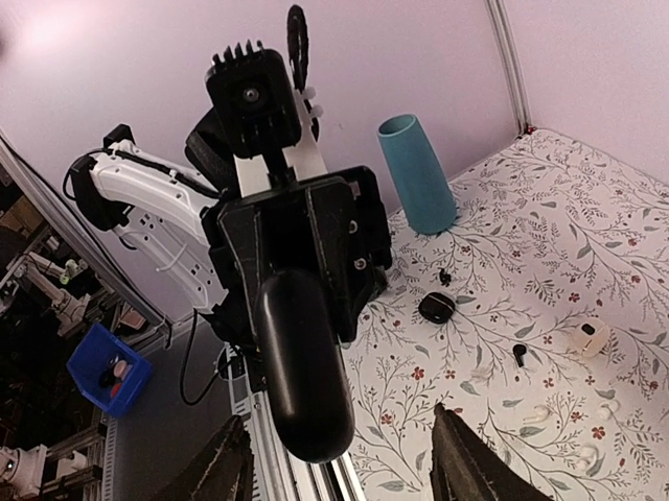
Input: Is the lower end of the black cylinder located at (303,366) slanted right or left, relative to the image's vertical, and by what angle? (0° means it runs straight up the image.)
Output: right by 11°
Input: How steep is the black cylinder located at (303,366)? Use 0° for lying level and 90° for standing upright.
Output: 26°
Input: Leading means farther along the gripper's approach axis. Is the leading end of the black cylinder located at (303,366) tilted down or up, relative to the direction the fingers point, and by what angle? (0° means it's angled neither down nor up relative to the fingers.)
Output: up by 39°
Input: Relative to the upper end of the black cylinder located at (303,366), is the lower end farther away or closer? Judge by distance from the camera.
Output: closer
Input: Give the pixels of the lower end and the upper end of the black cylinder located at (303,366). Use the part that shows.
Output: (323,462) and (286,269)
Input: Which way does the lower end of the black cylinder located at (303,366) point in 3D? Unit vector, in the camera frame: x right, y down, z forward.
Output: x=0.20, y=0.88, z=-0.43
